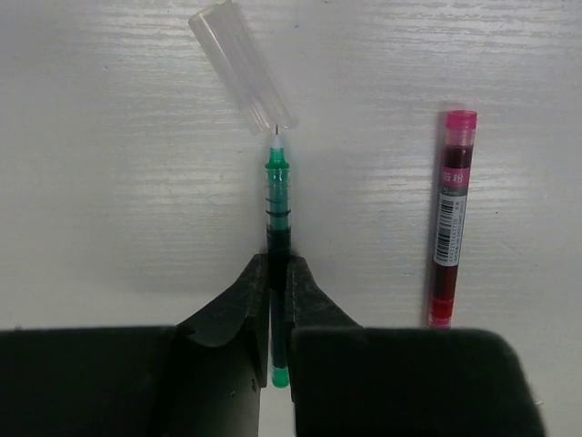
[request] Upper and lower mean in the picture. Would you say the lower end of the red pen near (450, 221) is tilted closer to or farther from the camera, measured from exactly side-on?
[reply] Farther from the camera.
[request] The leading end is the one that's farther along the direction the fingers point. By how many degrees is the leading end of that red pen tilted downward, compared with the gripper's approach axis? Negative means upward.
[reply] -64
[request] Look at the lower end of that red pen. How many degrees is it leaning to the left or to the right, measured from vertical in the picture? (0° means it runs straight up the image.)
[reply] 6° to the left.
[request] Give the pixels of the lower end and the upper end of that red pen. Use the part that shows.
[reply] (438, 328) and (461, 110)
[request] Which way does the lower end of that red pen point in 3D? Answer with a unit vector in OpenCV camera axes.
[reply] (0.09, 0.91, 0.40)
